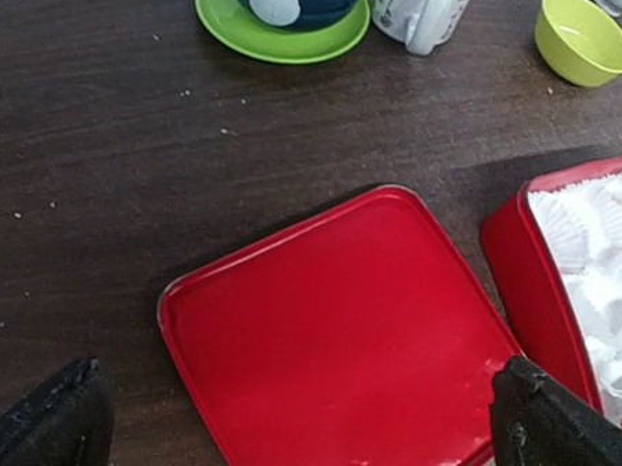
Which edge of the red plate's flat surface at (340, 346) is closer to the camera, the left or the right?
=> Left
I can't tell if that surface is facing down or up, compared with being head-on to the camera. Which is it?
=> Up
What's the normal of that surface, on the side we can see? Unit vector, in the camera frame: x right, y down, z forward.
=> x=0.16, y=-0.37, z=-0.91
